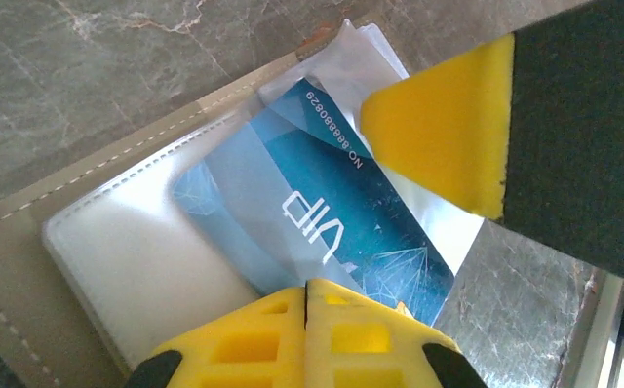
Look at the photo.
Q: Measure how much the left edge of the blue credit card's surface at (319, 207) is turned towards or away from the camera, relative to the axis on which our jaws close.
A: Towards the camera by 31 deg
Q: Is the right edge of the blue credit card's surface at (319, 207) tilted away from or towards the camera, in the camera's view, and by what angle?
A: Away from the camera by 31 deg
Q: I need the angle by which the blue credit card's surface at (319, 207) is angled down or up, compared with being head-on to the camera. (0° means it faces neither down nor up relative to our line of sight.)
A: Up by 5 deg
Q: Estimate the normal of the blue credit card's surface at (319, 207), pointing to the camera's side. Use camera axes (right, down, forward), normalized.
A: x=0.50, y=-0.10, z=-0.86
